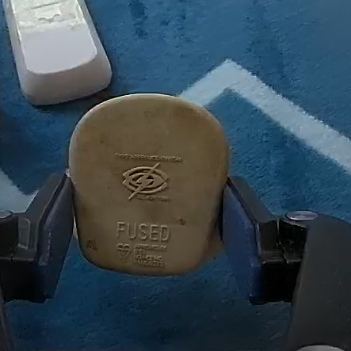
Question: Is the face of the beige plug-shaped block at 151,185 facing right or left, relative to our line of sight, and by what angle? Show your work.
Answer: Normal (right, down, forward): x=-0.03, y=0.06, z=-1.00
Result: left by 4°

